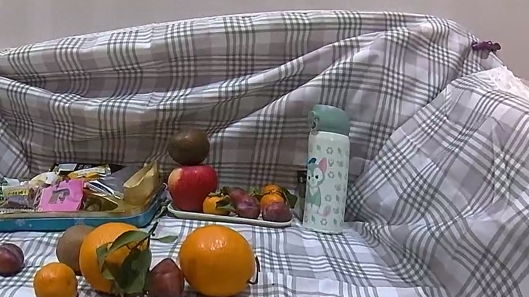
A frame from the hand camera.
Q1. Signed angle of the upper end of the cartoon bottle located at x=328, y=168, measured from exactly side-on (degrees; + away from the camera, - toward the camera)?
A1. 3

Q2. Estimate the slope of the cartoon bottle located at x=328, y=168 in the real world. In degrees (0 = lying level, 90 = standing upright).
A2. 76°.

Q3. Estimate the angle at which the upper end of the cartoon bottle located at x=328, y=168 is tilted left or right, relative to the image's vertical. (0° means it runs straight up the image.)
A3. 6° right.

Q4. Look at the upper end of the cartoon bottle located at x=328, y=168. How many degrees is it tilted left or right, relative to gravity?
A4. 1° left.

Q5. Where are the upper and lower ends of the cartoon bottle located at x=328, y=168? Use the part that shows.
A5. x=333, y=106 and x=320, y=231

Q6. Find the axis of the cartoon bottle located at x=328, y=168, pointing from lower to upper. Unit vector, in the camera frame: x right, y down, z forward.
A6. (0.11, -0.99, 0.08)

